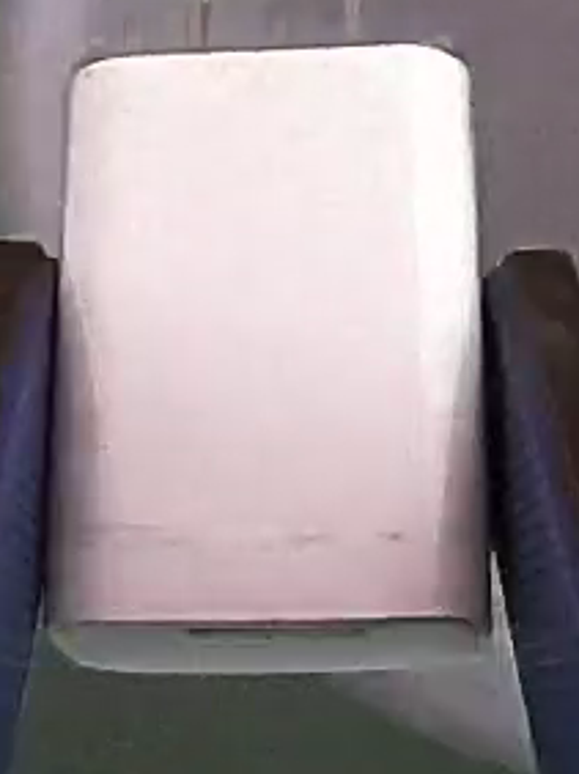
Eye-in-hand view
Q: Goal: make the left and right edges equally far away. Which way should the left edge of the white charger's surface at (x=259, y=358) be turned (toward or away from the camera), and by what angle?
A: Turn it 5 deg toward the camera
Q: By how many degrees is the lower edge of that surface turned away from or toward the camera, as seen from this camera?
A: 15 deg toward
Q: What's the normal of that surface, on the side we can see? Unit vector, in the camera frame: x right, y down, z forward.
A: (-0.06, -0.25, -0.97)
